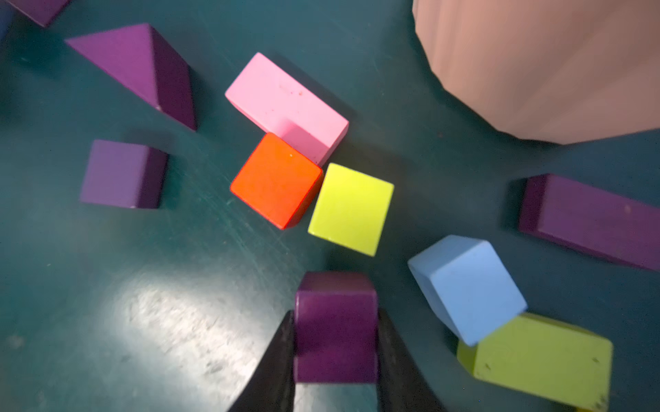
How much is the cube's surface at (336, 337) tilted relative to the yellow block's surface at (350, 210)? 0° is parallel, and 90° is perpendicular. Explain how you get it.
Normal (right, down, forward): x=0.02, y=-0.08, z=-1.00
Other normal: x=-0.01, y=-0.05, z=-1.00
Result: 2 degrees

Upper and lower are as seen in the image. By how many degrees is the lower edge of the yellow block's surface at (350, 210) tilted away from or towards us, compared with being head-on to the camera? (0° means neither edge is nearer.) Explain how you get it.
Normal (right, down, forward): x=-0.01, y=-0.05, z=-1.00
Result: 1 degree towards

